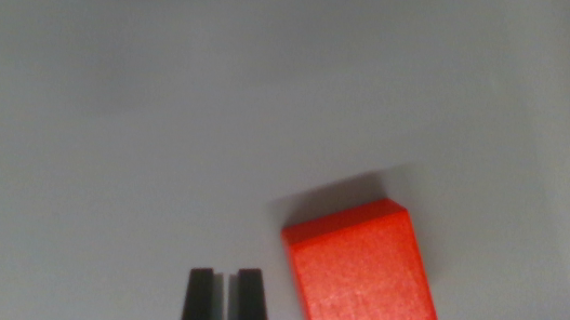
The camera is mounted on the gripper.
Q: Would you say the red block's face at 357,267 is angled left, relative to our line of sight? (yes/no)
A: No
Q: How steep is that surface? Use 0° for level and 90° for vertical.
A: 3°
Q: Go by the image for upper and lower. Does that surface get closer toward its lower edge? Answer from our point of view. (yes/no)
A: No
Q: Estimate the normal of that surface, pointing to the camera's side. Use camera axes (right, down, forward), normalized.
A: x=0.20, y=0.12, z=-0.97
